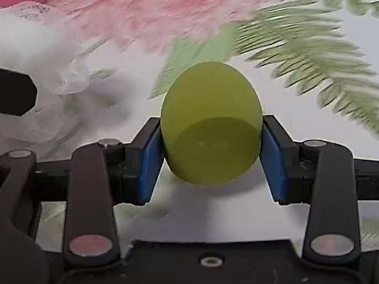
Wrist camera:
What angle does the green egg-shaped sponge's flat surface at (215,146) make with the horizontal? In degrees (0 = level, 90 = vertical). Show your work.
Normal (right, down, forward): [0.04, 0.50, -0.86]
Up: [-0.12, -0.62, -0.77]
Result: 69 degrees

